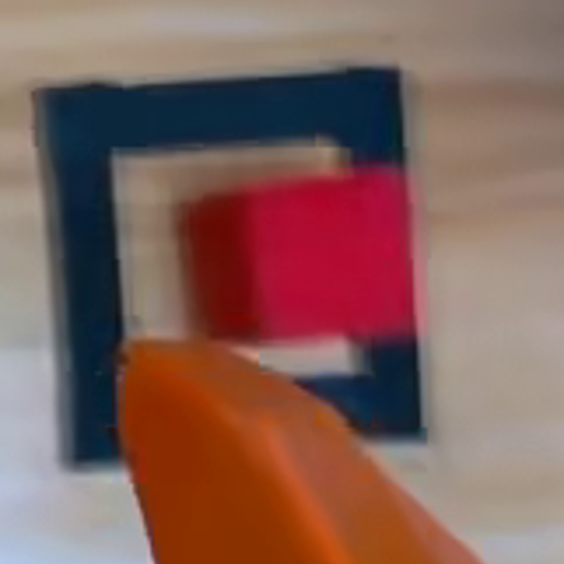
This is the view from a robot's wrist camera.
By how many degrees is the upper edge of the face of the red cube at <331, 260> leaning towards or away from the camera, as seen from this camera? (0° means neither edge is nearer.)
3° away from the camera
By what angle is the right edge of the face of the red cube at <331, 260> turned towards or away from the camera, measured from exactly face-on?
30° away from the camera
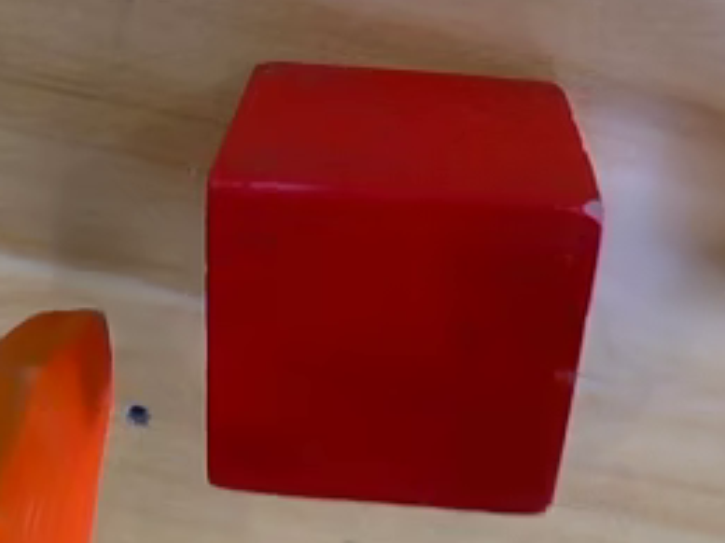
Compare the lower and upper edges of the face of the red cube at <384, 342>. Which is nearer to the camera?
the upper edge
